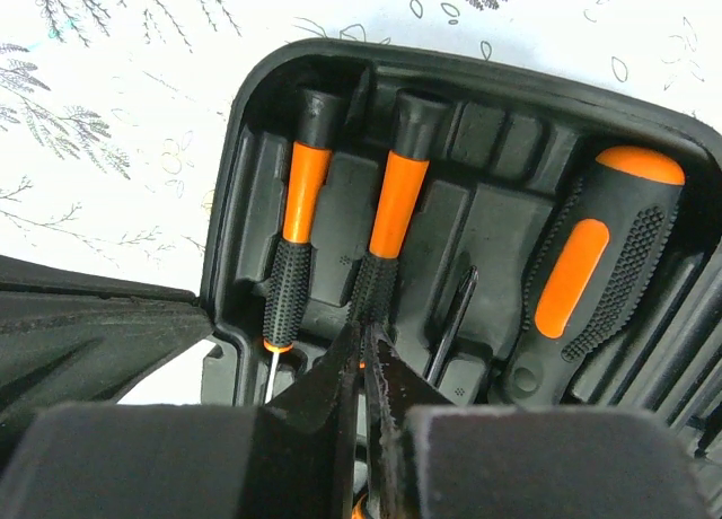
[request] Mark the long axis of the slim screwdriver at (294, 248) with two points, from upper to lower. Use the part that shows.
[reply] (322, 91) and (268, 401)
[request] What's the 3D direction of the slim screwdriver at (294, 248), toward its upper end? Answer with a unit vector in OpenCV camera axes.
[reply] [0.22, -0.88, -0.43]
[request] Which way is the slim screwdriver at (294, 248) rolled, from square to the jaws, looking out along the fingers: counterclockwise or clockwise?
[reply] clockwise
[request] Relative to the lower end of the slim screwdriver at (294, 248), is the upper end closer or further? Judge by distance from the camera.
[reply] closer
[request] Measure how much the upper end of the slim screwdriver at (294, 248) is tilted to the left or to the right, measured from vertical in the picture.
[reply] to the right by 10 degrees
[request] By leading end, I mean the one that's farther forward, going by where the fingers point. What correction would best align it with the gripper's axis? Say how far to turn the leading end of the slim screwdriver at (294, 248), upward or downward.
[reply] turn it downward by 68 degrees
